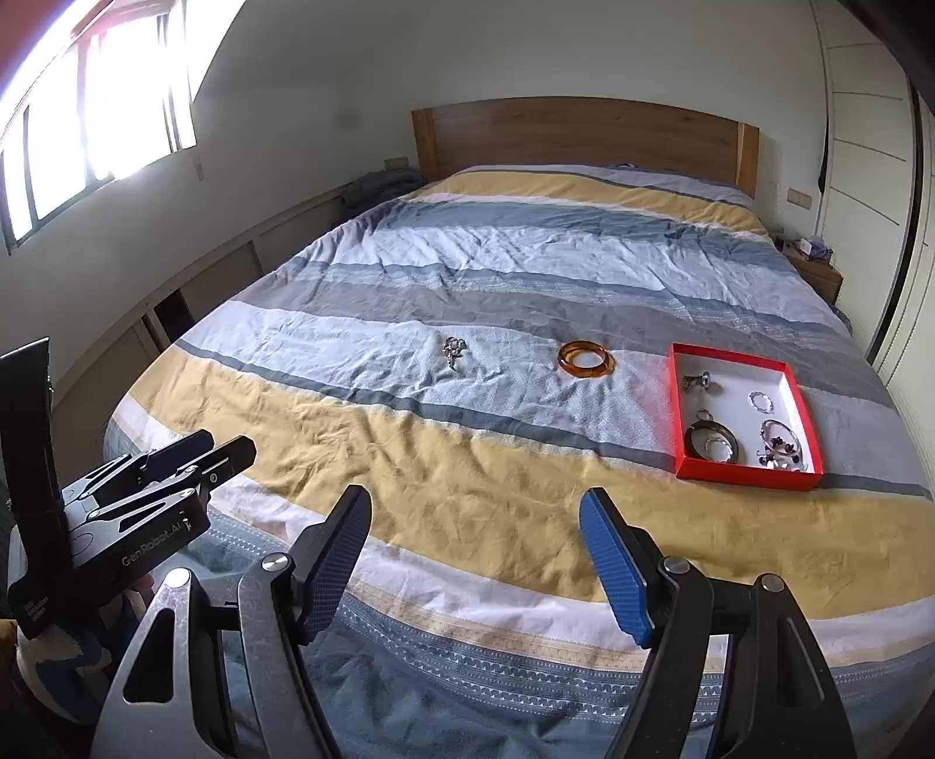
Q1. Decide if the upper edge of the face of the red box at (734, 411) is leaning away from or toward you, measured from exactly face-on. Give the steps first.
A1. Normal (right, down, forward): [-0.15, -0.74, -0.66]
Result: away

